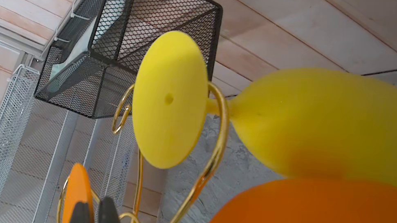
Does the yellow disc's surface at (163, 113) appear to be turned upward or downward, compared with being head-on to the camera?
up

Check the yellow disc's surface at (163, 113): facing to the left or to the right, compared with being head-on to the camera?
left

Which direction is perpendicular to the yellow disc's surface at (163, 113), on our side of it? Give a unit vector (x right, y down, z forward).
[-0.72, -0.23, -0.66]

